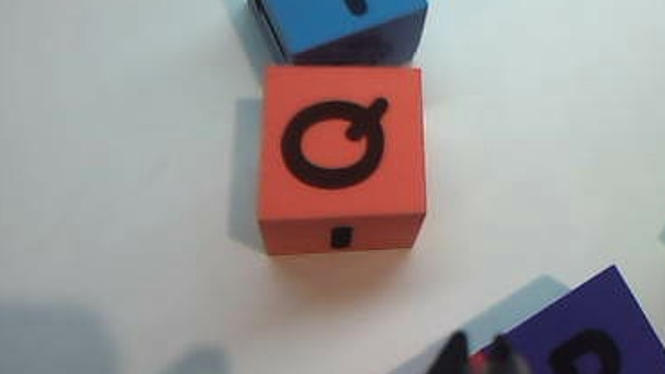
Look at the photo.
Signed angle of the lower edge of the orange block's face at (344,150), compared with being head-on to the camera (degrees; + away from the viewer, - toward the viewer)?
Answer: -18
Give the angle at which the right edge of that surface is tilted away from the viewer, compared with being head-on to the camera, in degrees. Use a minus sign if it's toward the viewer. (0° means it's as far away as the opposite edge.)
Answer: 1
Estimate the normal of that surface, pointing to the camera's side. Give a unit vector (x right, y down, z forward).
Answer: [0.01, -0.26, -0.96]
